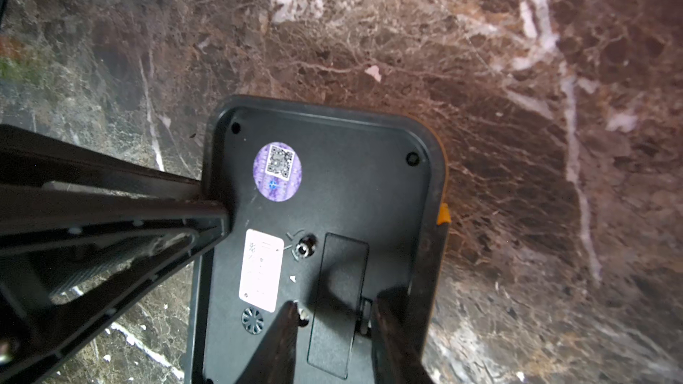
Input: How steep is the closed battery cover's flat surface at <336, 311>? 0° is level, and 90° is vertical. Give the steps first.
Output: Normal (right, down, forward): [-0.25, 0.16, -0.95]
Up: [-0.26, 0.14, -0.95]
Result: 1 degree.
